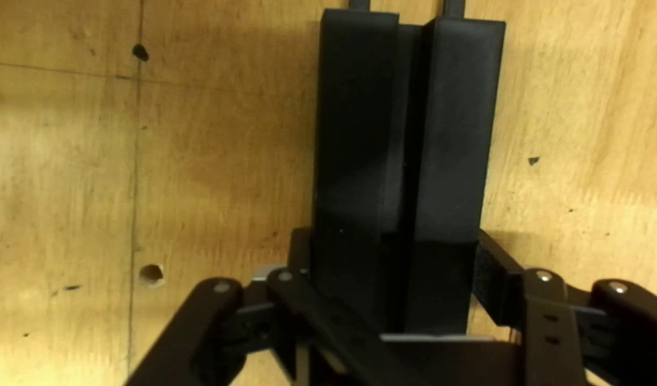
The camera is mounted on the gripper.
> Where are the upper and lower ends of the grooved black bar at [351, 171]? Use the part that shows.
[357, 9] and [345, 326]
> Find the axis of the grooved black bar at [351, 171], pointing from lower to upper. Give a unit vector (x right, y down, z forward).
(0.02, -0.98, -0.20)
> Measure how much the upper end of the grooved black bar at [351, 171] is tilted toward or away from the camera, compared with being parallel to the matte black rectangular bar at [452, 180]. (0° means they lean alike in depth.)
0°
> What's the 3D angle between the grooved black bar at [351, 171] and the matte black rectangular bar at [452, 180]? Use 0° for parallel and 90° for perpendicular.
1°
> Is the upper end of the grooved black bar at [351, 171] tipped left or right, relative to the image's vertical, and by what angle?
2° right
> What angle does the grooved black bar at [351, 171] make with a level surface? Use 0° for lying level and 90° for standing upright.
2°
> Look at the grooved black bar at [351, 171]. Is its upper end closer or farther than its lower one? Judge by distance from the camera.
closer
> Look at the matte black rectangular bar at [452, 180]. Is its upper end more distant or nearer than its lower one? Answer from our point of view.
nearer
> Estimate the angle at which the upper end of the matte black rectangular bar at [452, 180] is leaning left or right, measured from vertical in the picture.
7° right
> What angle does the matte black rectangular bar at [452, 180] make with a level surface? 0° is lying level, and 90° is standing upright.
3°
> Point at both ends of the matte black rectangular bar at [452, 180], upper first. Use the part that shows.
[472, 15] and [433, 336]
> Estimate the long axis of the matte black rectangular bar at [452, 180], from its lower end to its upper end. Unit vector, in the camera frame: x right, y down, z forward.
(0.05, -0.98, -0.21)
